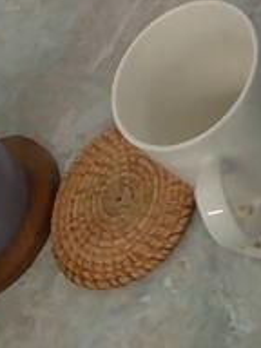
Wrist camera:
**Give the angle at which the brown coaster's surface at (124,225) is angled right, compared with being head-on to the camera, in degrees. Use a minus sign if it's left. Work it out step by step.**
Normal (right, down, forward): (-0.55, -0.41, -0.73)
Result: -37

